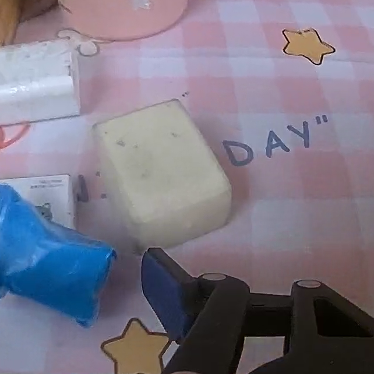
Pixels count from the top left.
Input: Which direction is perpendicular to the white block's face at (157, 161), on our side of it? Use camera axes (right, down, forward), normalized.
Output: x=0.03, y=-0.49, z=-0.87
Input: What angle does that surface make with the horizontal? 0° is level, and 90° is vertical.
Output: 4 degrees
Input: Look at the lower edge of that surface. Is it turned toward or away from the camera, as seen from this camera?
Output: toward the camera
